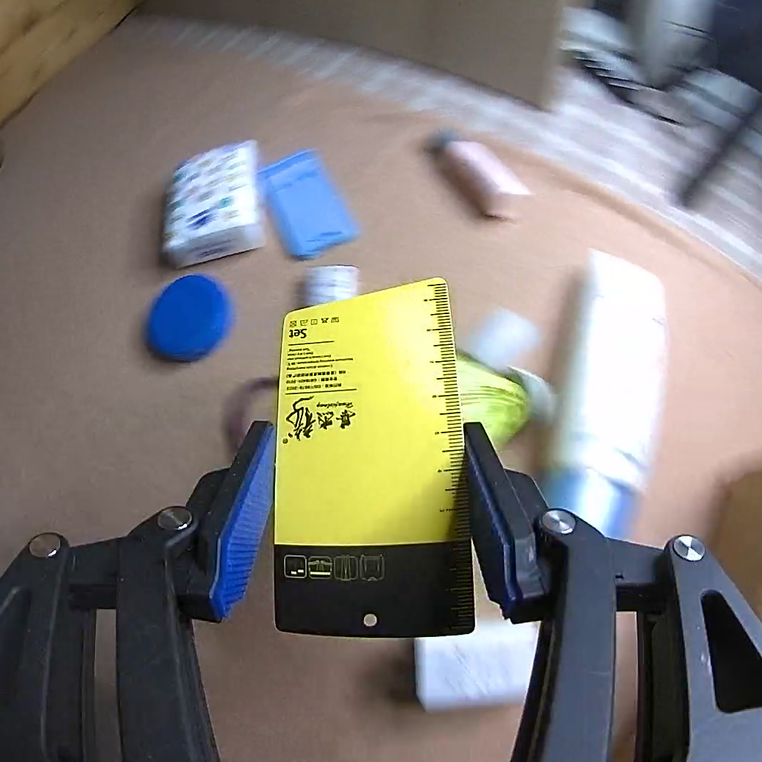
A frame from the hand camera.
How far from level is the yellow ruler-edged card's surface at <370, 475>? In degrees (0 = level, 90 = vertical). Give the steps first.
Normal (right, down, forward): [-0.15, -0.36, -0.92]
Up: [-0.11, -0.31, -0.95]
Result: 4 degrees
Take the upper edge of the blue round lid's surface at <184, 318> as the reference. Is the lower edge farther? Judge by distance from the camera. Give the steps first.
Normal (right, down, forward): [-0.10, -0.29, -0.95]
Result: No
